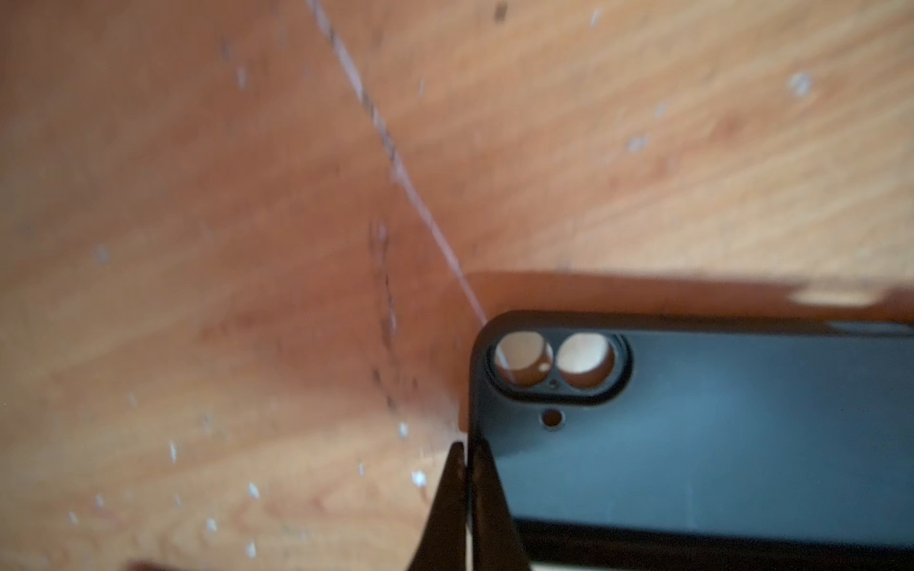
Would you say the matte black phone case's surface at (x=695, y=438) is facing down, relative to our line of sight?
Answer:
Yes
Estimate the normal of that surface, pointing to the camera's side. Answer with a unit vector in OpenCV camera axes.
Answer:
x=-0.11, y=0.26, z=-0.96
